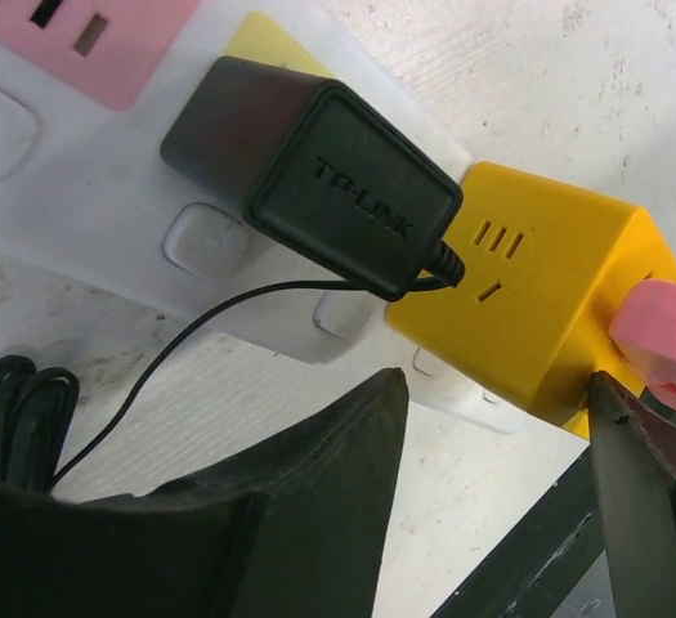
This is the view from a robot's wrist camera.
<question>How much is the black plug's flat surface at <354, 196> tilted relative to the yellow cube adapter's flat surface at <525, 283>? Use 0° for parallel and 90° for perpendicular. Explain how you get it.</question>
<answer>Normal (right, down, forward): (0.38, 0.34, -0.86)
Other normal: (-0.68, -0.34, -0.65)
Result: 79 deg</answer>
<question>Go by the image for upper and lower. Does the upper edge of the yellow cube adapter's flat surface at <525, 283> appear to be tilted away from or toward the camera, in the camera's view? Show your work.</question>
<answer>Normal (right, down, forward): (-0.68, -0.34, -0.65)
Result: Away</answer>
